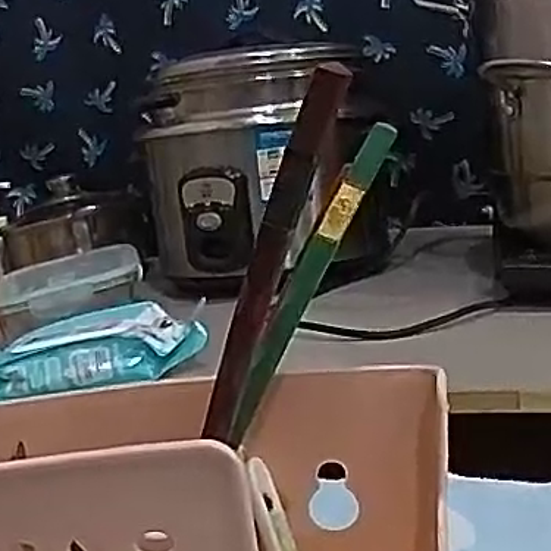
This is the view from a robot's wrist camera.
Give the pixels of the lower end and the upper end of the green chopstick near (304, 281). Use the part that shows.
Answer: (229, 445) and (387, 123)
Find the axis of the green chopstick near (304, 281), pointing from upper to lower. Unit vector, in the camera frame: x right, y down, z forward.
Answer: (-0.41, 0.91, -0.05)
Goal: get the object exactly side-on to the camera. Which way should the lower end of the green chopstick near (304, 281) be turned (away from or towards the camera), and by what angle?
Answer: turn it 3 deg away from the camera
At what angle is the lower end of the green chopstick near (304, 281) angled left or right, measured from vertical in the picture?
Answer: 26 deg left
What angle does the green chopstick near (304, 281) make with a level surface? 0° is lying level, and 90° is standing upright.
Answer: 56 deg
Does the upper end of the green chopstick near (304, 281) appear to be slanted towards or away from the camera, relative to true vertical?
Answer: away
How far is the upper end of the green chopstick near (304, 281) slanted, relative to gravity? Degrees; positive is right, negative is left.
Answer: 31
